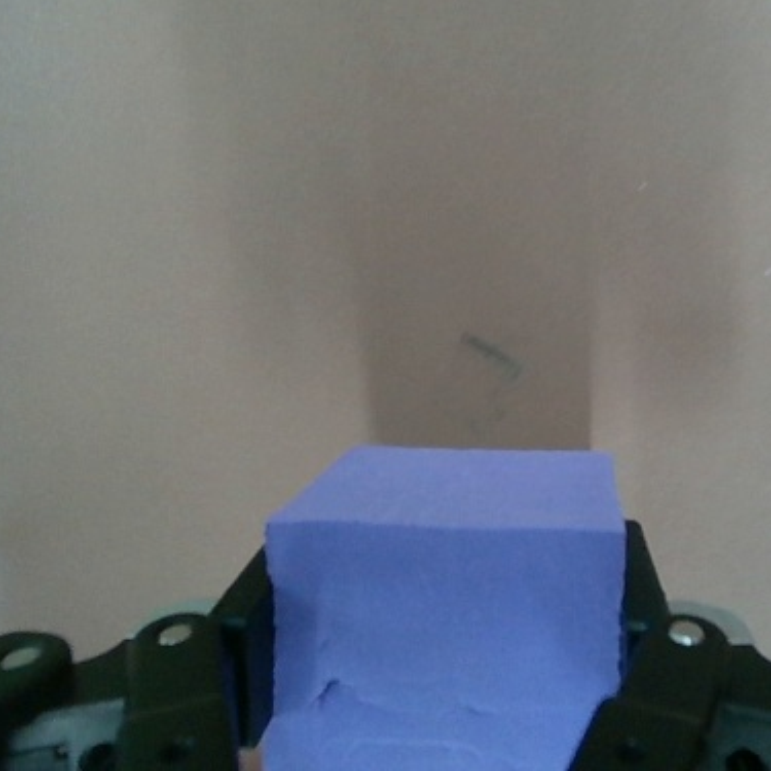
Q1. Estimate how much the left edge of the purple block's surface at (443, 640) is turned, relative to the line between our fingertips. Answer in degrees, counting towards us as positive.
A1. -4

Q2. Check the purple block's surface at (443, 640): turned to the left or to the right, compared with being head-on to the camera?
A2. left

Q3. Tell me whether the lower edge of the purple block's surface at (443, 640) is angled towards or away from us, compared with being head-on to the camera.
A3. away

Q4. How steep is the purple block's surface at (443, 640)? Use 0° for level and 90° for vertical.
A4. 9 degrees

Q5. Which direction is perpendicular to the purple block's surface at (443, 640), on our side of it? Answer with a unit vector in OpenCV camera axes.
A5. [-0.23, 0.09, -0.97]

